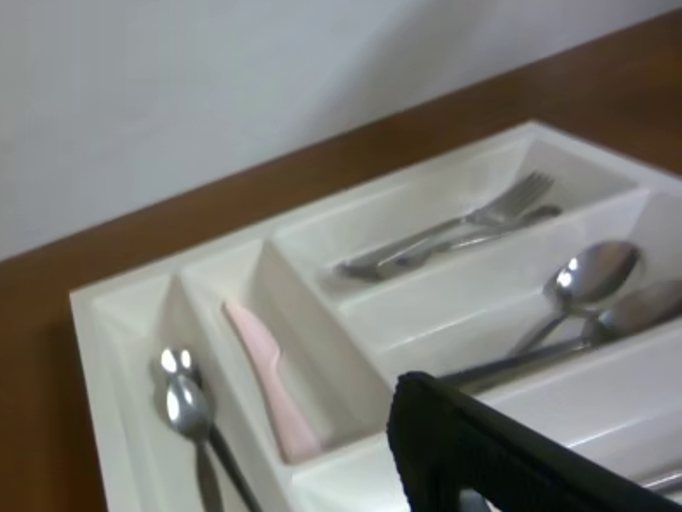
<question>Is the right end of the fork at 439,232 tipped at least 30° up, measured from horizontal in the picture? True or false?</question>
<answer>False.</answer>
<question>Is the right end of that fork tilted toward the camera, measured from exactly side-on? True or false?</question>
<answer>False.</answer>
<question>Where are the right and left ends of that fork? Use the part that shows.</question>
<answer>557,185 and 338,272</answer>
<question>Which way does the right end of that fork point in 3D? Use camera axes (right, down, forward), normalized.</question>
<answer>[0.87, -0.37, 0.32]</answer>
